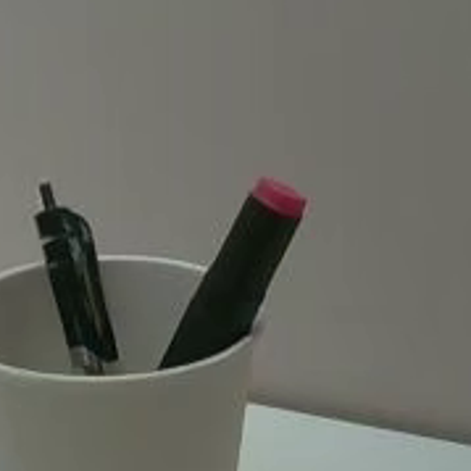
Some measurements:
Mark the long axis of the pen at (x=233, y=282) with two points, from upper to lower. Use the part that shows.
(x=287, y=187) and (x=180, y=377)
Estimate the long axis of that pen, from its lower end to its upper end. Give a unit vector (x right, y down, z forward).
[0.45, -0.81, -0.37]
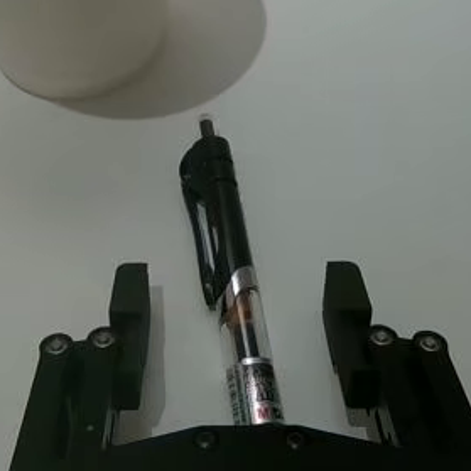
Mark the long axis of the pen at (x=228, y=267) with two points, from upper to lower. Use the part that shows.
(x=194, y=120) and (x=264, y=426)
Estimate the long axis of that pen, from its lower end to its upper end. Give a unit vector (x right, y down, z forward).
[-0.21, -0.85, 0.48]
